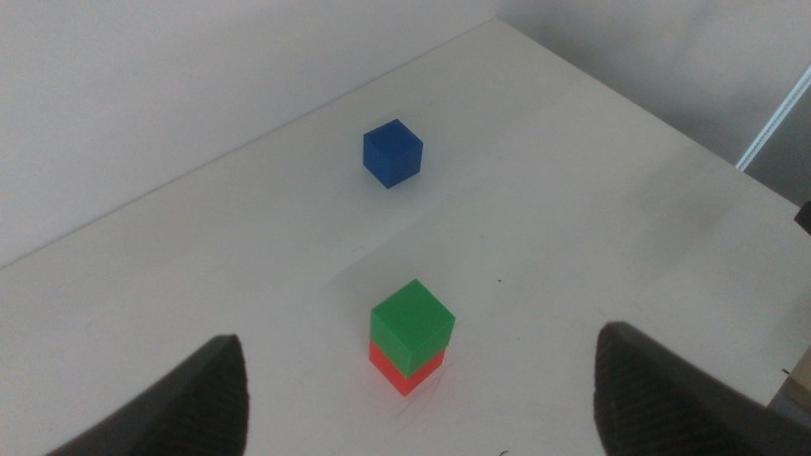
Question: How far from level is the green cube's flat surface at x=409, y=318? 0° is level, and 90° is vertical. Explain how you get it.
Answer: Normal (right, down, forward): (0.03, -0.57, -0.82)
Up: (0.02, -0.62, -0.78)
Result: 4 degrees

